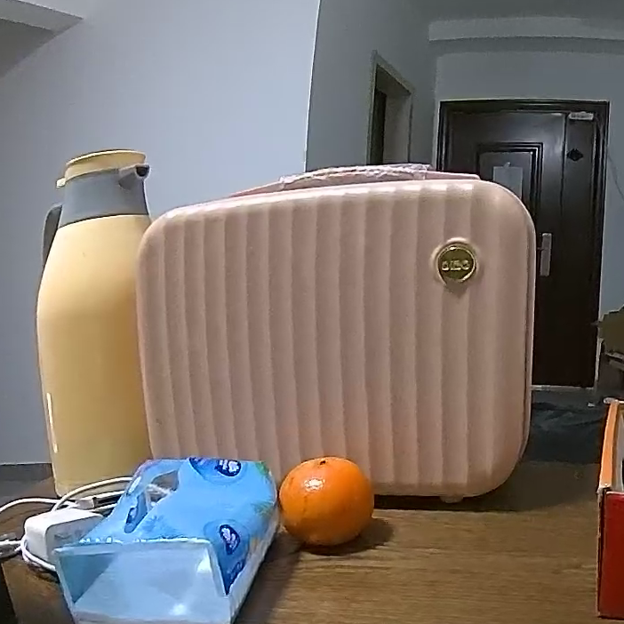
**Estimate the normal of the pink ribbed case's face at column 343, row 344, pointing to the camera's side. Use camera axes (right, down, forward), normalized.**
(-0.34, 0.08, -0.94)

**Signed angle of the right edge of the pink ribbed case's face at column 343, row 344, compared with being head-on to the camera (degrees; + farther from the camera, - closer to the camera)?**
-17

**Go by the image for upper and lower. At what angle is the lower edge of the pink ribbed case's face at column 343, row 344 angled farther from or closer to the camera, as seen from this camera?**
7 degrees farther from the camera.

